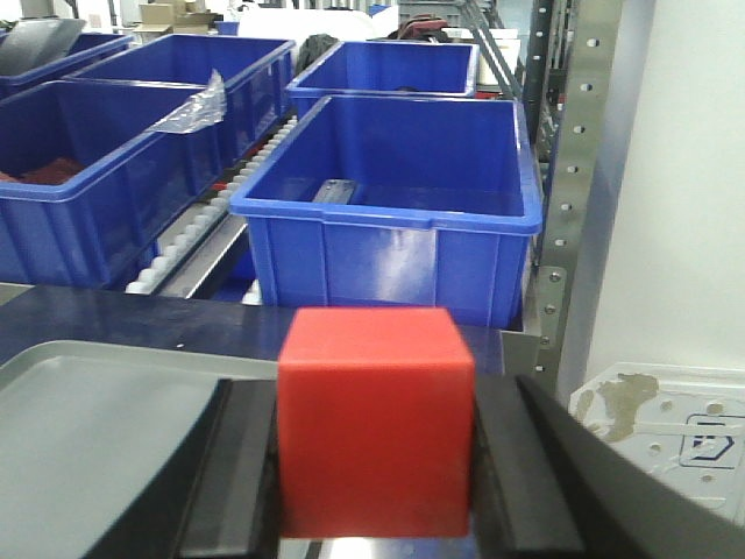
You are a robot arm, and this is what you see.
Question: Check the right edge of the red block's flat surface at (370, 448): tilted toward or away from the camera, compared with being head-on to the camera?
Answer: away

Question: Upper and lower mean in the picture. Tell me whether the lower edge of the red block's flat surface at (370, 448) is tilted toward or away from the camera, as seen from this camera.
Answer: away

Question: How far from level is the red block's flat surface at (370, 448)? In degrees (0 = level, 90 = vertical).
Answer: 89 deg

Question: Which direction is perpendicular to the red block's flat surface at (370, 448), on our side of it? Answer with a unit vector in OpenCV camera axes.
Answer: [0.15, 0.46, -0.88]

